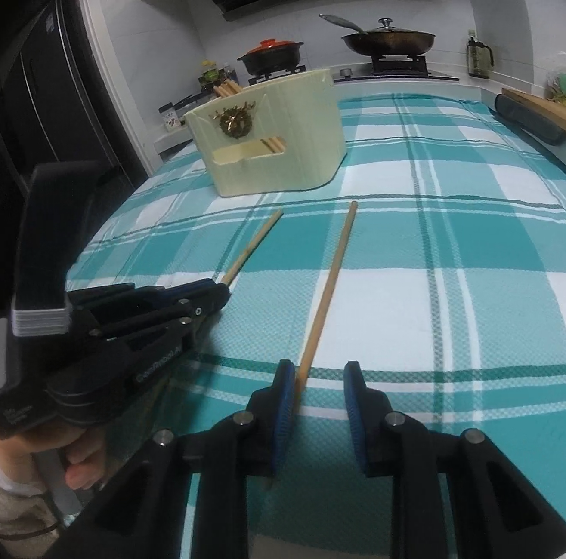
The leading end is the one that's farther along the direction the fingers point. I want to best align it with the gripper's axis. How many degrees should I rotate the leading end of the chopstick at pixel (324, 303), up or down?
turn it down by 40°
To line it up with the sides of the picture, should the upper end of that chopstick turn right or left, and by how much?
turn it left by 17°
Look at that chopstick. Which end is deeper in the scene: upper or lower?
the upper end
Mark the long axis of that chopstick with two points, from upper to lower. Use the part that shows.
(355, 200) and (292, 406)
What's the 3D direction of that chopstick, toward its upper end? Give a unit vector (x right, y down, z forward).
(0.33, -0.75, 0.57)
